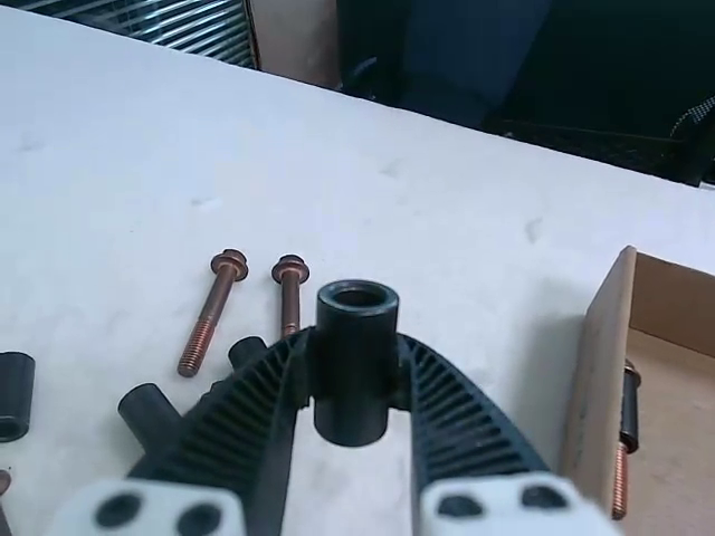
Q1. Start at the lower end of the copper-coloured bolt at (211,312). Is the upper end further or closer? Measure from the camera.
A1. further

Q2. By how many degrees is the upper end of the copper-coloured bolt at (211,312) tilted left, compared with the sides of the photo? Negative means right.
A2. -24

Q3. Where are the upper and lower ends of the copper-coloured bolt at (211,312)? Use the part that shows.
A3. (238,251) and (183,376)

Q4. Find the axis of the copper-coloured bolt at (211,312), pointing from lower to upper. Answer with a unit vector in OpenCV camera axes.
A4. [0.14, -0.71, 0.69]

